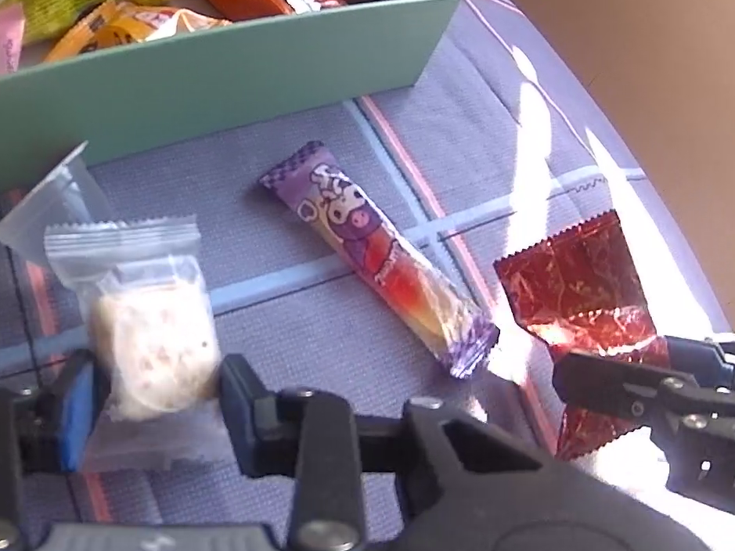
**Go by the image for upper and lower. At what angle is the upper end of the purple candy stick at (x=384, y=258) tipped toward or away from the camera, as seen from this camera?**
Toward the camera by 2°.

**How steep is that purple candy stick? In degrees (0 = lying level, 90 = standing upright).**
3°.

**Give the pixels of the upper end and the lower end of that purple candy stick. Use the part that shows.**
(x=282, y=155) and (x=481, y=365)

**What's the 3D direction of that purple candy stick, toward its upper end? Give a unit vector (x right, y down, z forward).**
[-0.70, -0.72, -0.03]

